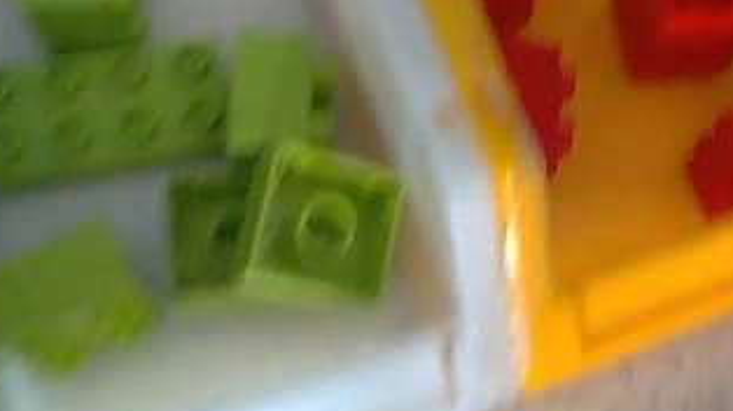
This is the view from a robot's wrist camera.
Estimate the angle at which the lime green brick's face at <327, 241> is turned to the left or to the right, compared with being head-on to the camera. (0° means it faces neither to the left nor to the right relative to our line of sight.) right by 12 degrees
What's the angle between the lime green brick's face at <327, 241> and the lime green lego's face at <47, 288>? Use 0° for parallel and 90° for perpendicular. 16 degrees
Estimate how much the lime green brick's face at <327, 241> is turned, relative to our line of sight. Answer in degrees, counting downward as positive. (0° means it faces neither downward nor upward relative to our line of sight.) -6
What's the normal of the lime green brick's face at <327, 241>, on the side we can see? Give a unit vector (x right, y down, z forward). (0.25, -0.14, -0.96)
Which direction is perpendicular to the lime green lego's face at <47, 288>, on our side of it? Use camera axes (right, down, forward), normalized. (0.03, -0.32, -0.95)
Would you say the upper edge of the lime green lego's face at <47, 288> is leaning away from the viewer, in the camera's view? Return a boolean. true
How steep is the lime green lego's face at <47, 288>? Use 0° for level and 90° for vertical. 1 degree
